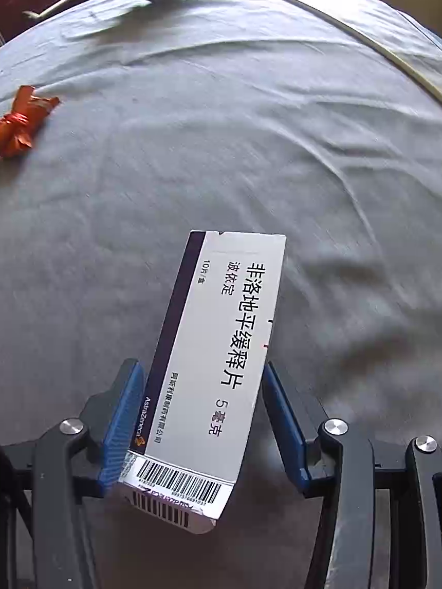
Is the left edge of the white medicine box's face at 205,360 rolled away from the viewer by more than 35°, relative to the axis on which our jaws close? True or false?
False
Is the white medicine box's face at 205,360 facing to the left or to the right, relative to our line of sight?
Left
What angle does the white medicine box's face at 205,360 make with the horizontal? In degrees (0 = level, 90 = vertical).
11°
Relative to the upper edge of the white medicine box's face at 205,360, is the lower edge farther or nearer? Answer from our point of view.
Nearer
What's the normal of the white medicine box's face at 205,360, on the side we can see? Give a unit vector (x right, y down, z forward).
(-0.22, -0.44, -0.87)
